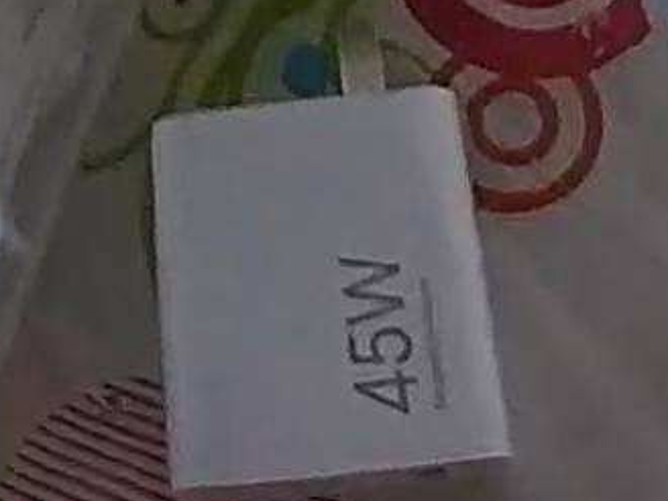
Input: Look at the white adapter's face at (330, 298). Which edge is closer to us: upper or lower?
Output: lower
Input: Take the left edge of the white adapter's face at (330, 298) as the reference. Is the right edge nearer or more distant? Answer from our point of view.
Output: nearer
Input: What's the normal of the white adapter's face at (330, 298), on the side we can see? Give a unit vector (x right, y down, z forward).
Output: (-0.14, -0.26, -0.95)
